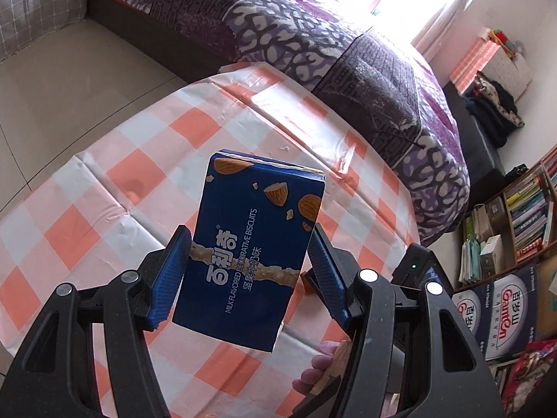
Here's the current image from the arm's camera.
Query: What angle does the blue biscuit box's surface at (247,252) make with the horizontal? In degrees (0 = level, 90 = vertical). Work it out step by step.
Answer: Normal (right, down, forward): (0.01, 0.06, -1.00)
Up: (0.43, -0.35, -0.83)
Result: 36 degrees
